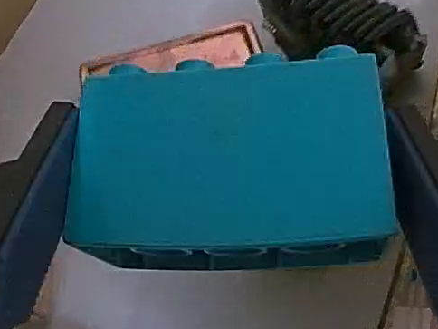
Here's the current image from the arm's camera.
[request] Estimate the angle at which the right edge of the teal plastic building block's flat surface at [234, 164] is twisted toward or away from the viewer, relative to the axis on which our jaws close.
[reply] 10° toward the viewer
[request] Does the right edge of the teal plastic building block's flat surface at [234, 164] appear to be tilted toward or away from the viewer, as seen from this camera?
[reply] toward the viewer
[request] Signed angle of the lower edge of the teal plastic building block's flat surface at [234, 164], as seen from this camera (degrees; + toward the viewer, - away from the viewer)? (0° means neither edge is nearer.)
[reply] 17
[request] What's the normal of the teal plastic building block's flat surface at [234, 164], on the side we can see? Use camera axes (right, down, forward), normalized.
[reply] [-0.19, -0.28, -0.94]
